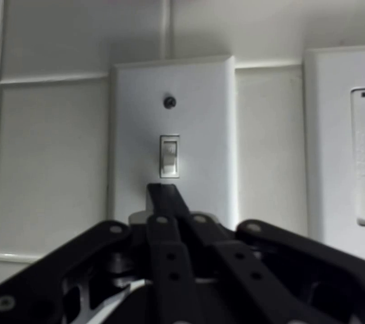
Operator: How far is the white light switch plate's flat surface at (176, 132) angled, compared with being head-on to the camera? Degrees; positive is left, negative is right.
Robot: 1
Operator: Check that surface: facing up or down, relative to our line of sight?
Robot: Up.
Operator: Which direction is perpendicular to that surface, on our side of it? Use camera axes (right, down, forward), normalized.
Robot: x=0.00, y=-0.14, z=-0.99
